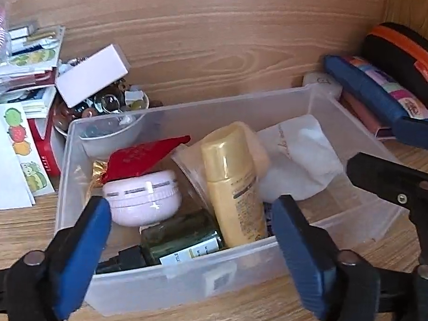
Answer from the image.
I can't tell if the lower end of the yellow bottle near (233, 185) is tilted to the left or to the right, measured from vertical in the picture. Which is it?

To the right.

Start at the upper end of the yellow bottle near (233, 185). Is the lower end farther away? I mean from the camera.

Yes.

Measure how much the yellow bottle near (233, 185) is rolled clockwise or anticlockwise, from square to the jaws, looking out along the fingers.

Anticlockwise by 13 degrees.

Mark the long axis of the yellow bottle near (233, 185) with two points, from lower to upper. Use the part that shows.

(244, 244) and (221, 126)

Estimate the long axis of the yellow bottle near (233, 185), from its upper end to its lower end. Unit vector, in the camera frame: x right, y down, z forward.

(0.20, 0.95, 0.24)

